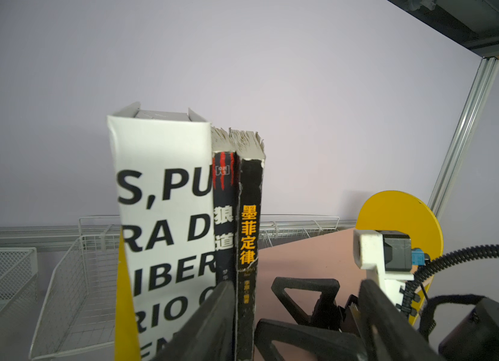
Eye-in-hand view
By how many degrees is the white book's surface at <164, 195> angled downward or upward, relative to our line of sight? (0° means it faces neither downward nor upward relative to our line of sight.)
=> Down by 25°
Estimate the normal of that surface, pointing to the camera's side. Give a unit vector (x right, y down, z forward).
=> (0.32, 0.37, -0.87)
